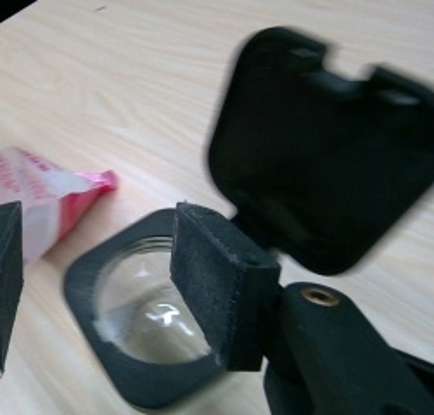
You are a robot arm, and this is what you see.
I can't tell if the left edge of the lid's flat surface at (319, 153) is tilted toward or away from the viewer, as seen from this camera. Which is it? Away
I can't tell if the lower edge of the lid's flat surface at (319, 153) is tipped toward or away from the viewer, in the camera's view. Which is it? Away
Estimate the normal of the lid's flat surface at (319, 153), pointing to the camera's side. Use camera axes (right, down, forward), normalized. x=-0.72, y=0.36, z=-0.59
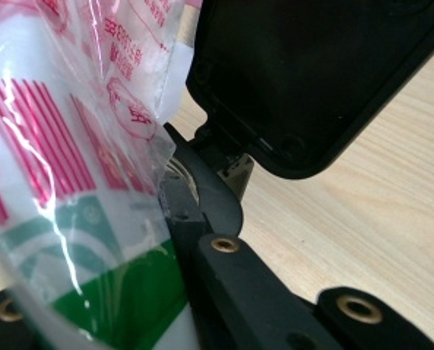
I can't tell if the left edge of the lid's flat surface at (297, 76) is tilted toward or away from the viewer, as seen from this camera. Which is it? Away
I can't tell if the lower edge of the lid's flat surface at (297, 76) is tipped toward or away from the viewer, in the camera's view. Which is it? Away
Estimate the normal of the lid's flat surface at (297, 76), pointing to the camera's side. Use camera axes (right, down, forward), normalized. x=-0.73, y=0.30, z=-0.61
